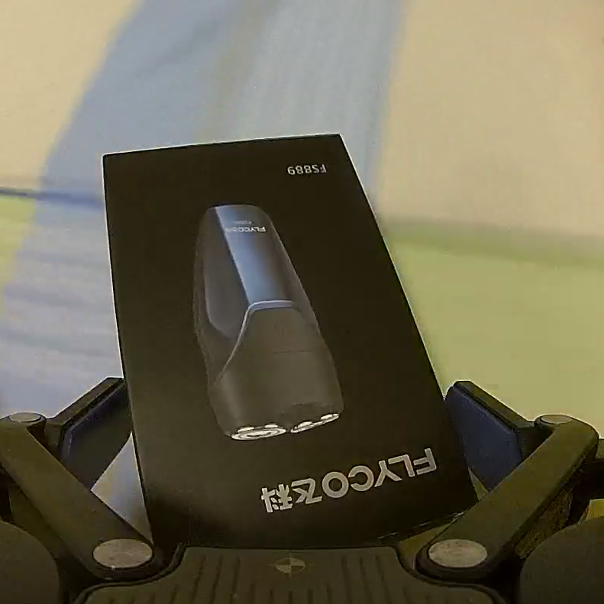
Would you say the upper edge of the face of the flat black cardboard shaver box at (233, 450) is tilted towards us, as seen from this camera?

no

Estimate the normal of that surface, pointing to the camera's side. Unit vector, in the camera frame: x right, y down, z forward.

(-0.03, -0.44, -0.90)

